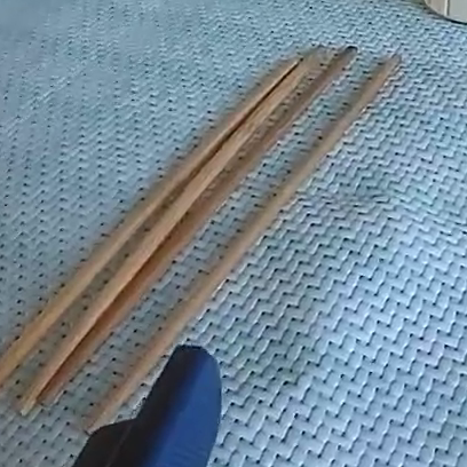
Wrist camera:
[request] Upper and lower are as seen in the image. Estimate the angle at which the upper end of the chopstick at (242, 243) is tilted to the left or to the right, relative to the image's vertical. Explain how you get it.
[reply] Ends: upper (398, 58); lower (92, 429)
Result: right by 39 deg
